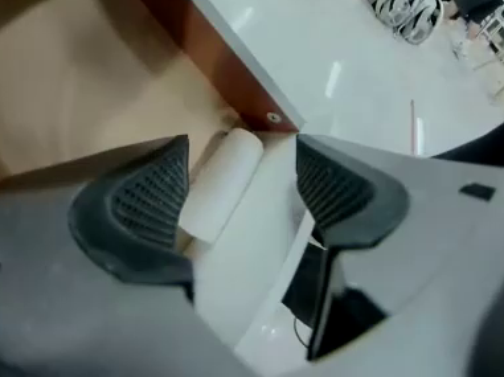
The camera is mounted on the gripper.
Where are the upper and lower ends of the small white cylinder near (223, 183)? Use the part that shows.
(252, 134) and (189, 233)
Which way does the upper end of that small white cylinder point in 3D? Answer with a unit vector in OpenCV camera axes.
(0.48, -0.87, 0.12)
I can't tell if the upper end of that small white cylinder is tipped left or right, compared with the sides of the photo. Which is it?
right
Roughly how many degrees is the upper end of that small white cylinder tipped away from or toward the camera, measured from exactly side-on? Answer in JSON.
{"direction": "away", "degrees": 5}
